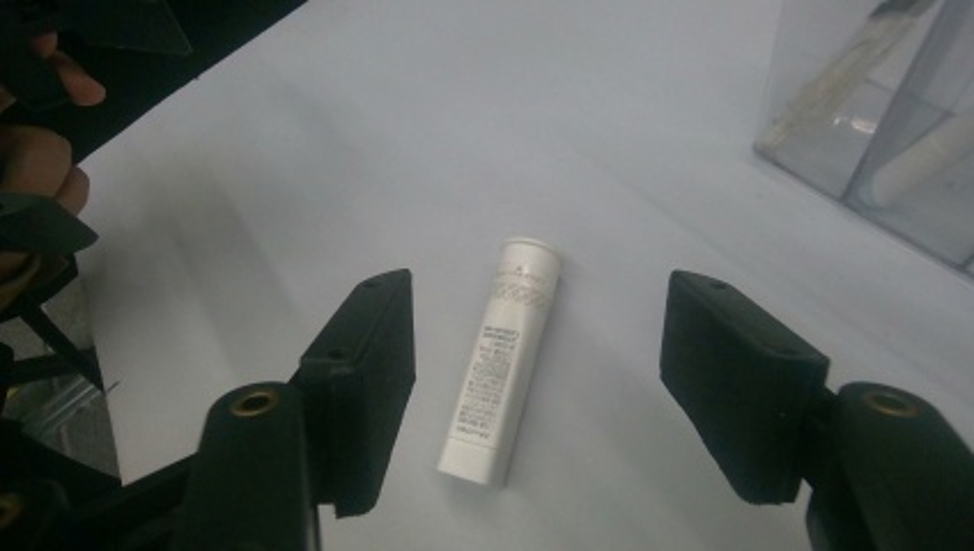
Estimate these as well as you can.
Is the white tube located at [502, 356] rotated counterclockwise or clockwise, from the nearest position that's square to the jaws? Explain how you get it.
Ends: upper [535, 241]; lower [467, 479]
Axis, lower to upper (right, down, forward): (0.28, -0.89, 0.35)
Fingers: (0.00, -0.31, 0.95)
Result: CW
